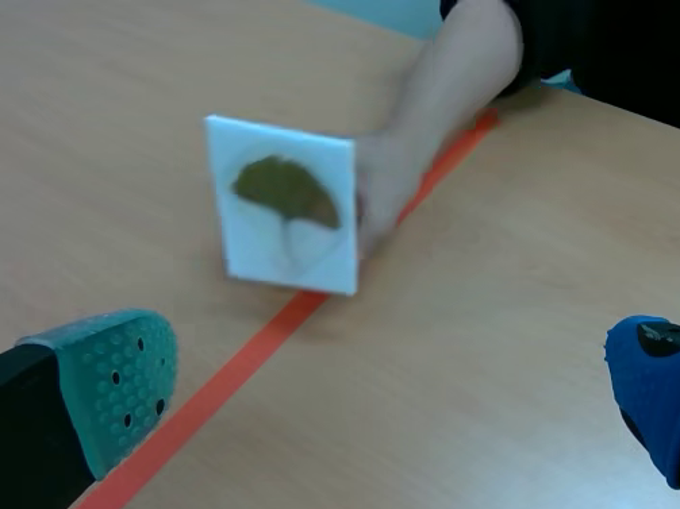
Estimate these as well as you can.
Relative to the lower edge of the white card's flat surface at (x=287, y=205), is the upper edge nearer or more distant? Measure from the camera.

Nearer.

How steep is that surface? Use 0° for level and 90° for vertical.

73 degrees.

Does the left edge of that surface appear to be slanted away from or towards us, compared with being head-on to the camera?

Away.

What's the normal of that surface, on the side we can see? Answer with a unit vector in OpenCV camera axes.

x=-0.24, y=0.47, z=-0.85

